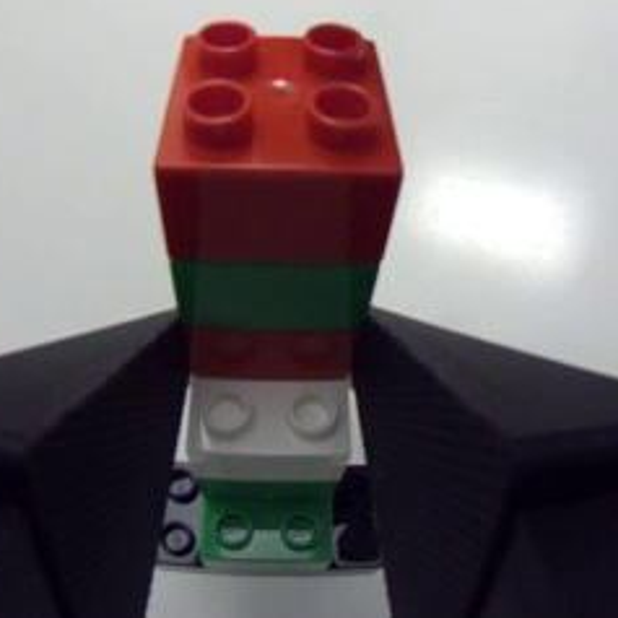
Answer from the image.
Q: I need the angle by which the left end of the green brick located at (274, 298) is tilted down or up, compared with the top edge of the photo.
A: 2 deg up
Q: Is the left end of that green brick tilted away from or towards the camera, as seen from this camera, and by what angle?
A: 3 deg towards
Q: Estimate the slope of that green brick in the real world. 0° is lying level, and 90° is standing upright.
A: 15 deg
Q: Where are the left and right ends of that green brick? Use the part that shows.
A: (171, 293) and (377, 300)
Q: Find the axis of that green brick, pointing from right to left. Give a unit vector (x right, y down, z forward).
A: (-0.99, -0.03, -0.10)
